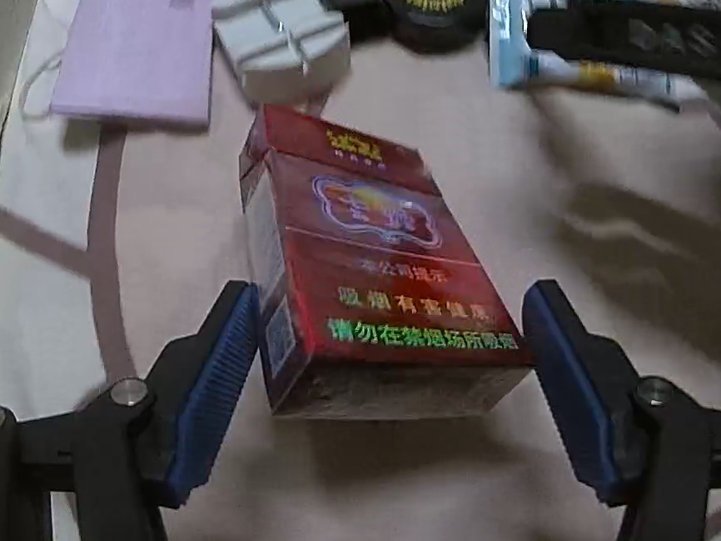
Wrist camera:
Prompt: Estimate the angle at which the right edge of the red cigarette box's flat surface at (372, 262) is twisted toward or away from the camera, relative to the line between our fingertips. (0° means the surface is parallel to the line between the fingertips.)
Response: 26° away

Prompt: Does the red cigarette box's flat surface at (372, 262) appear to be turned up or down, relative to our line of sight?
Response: up

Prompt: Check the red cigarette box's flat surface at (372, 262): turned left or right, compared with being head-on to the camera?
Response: right

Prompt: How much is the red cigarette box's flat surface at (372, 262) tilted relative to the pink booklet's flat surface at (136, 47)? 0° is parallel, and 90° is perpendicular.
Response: 23°

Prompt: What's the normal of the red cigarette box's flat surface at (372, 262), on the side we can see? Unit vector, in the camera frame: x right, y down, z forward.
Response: (0.42, -0.62, -0.66)

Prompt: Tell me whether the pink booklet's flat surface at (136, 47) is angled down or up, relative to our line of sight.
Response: up

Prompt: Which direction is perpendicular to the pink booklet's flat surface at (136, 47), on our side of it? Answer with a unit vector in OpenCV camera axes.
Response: (0.35, -0.30, -0.89)

